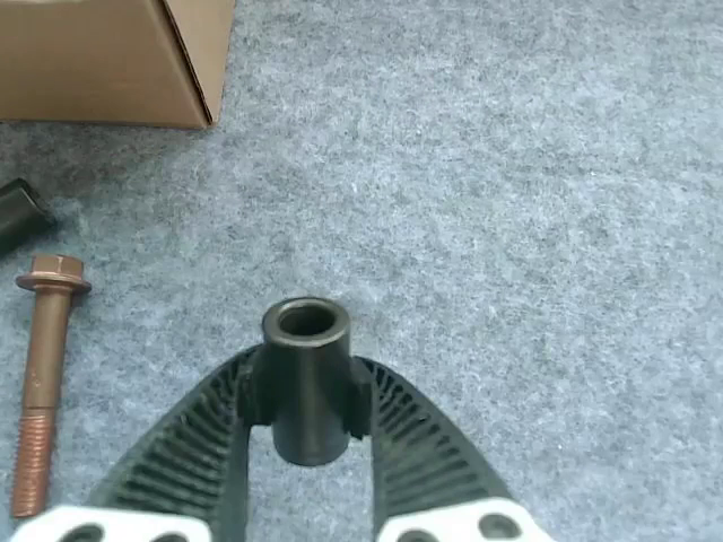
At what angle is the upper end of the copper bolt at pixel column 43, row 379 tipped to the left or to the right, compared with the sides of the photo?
right by 7°
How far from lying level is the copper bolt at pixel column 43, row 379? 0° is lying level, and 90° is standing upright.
3°
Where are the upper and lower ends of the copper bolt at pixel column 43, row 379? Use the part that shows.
column 60, row 255 and column 27, row 515
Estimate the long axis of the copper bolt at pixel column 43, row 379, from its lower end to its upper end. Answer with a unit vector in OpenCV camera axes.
x=-0.03, y=-0.96, z=0.26
